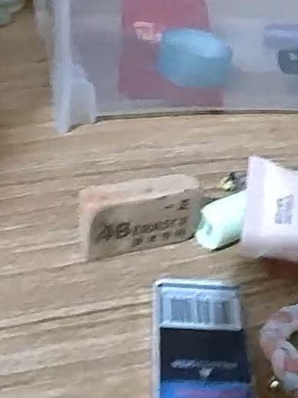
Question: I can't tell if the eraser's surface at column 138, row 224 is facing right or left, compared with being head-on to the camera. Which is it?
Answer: right

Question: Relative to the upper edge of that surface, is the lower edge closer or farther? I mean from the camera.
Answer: farther

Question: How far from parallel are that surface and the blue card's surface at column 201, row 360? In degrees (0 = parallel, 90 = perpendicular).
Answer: 90 deg

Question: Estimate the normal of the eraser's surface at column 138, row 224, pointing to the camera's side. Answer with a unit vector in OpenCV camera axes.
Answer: [0.35, 0.61, -0.71]

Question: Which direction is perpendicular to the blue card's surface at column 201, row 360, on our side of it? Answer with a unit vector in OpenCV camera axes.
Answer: [0.06, -0.77, -0.64]

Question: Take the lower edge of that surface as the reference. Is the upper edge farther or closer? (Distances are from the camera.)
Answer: farther

